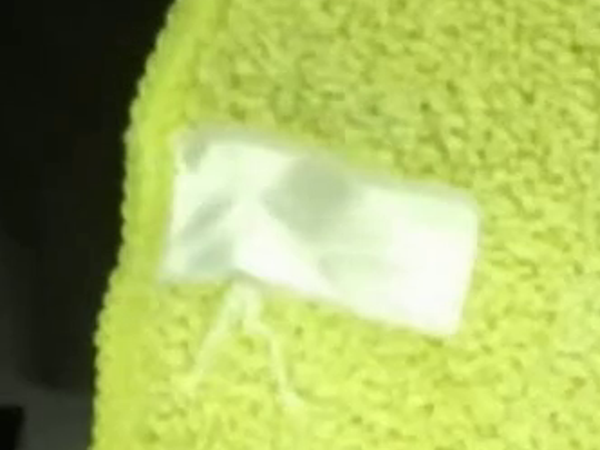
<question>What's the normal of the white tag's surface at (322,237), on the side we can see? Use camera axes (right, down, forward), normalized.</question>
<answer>(0.01, 0.26, -0.97)</answer>
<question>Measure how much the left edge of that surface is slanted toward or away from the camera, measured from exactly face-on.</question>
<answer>1 degree toward.</answer>
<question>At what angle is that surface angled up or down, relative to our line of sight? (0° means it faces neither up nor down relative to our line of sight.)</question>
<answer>16 degrees down.</answer>
